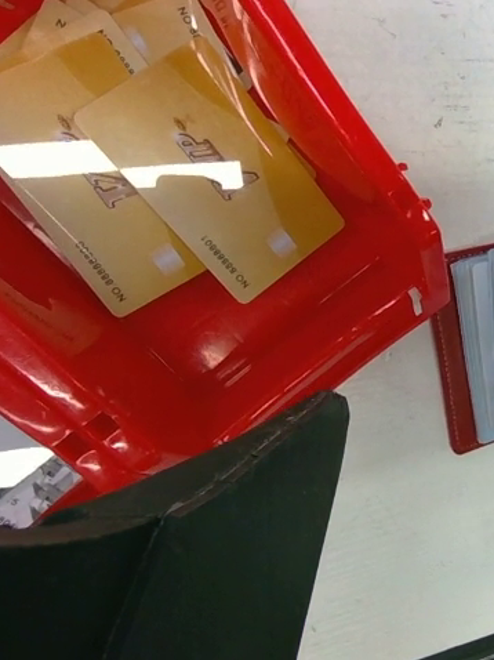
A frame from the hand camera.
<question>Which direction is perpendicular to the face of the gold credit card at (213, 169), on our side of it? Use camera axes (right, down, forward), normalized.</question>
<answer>x=0.08, y=0.17, z=-0.98</answer>
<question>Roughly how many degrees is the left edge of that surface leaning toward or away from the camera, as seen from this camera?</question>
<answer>2° toward the camera.</answer>
